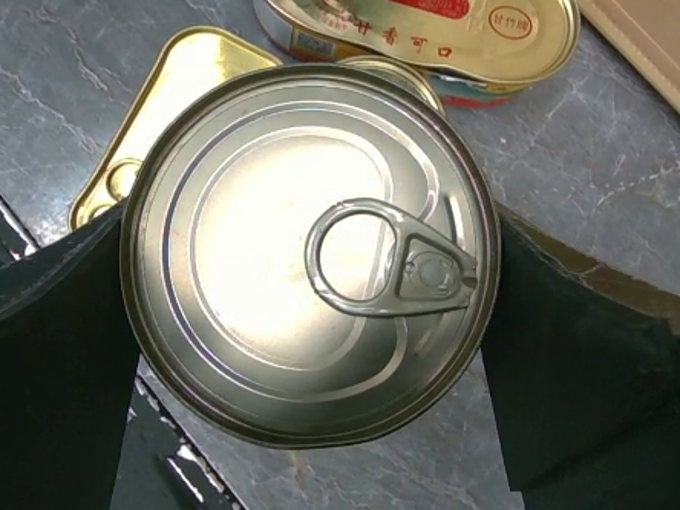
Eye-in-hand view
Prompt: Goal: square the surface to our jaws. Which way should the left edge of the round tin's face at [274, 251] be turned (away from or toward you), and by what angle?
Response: Turn it 1° toward me.

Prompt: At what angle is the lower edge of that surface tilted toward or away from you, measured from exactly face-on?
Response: 5° toward.

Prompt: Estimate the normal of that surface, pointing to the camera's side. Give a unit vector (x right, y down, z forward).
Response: x=0.03, y=-0.09, z=-1.00

